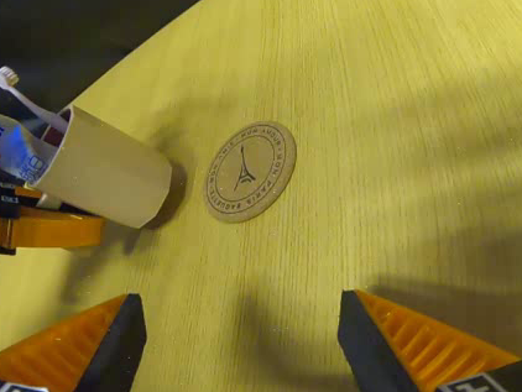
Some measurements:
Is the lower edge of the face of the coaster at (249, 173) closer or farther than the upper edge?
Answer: Closer.
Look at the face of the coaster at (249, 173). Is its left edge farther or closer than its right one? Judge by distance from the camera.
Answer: Farther.
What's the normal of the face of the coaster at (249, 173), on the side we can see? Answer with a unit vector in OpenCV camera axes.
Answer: [-0.62, -0.39, -0.68]
